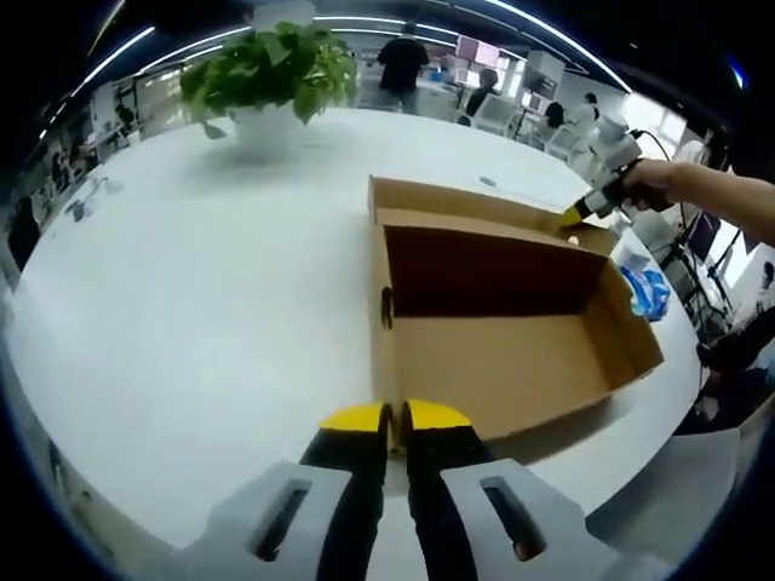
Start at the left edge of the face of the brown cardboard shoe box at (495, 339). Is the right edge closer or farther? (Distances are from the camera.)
Farther.

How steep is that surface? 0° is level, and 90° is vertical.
2 degrees.

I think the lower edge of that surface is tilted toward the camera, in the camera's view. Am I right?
Yep.

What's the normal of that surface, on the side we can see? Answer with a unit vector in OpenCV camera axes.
x=0.12, y=-0.60, z=-0.79

